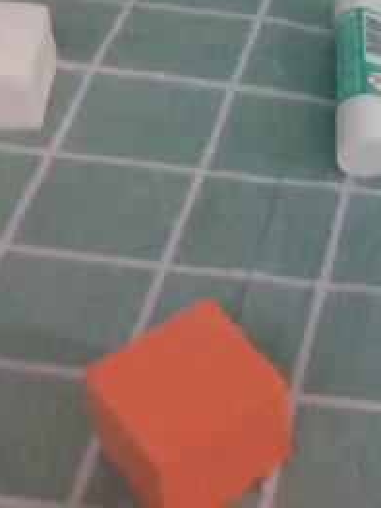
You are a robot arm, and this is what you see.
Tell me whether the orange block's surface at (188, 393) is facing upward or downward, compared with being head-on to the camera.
up

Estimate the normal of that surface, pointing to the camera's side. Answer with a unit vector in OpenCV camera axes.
[-0.05, -0.61, -0.79]

